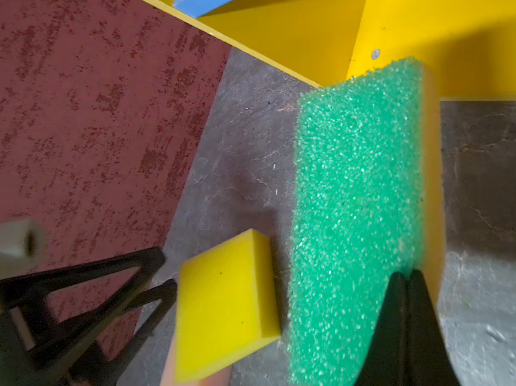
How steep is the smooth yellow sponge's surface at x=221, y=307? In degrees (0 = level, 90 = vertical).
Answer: 24 degrees
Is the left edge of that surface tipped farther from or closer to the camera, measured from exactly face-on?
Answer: Farther
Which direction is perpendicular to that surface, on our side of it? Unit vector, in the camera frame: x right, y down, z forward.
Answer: x=-0.60, y=-0.34, z=-0.73
